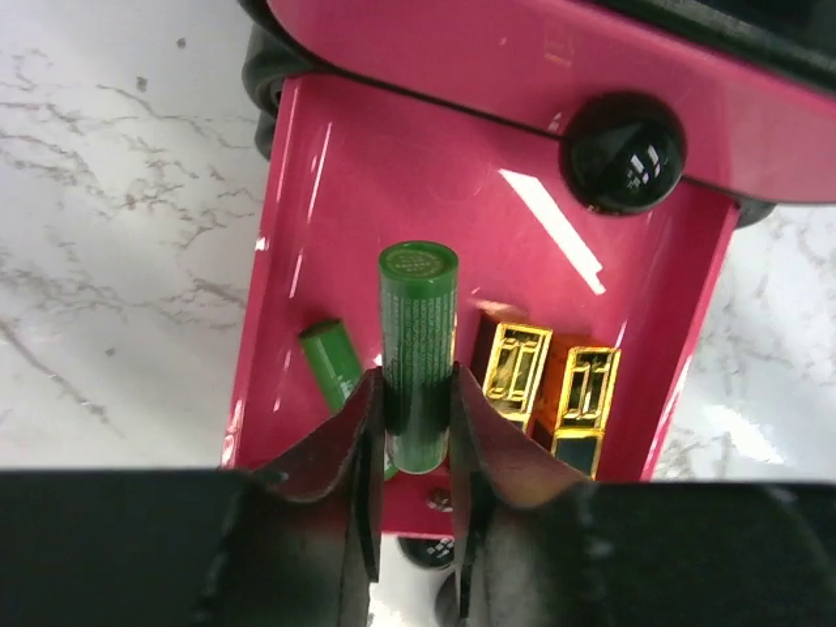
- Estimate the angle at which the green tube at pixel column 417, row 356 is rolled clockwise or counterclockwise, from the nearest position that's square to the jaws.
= 0 degrees.
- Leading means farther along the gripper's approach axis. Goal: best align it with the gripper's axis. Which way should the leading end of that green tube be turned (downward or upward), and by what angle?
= Turn it downward by 73 degrees.
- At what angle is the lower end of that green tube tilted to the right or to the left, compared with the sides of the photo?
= To the right by 1 degree.
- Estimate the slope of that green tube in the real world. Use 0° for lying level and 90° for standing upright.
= 32 degrees.
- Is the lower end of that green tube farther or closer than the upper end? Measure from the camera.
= Farther.
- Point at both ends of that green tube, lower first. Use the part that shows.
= column 418, row 473 and column 415, row 242
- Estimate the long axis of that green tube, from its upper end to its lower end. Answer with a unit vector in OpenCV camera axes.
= (0.01, 0.84, 0.54)
